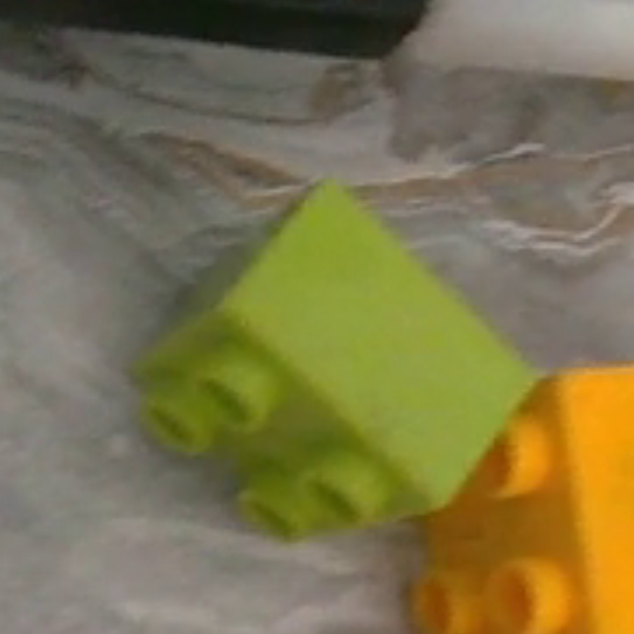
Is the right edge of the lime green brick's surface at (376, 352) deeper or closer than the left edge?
Deeper.
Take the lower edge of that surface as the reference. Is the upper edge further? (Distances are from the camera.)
Yes.
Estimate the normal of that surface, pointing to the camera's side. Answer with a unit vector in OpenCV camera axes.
(0.43, -0.24, -0.87)
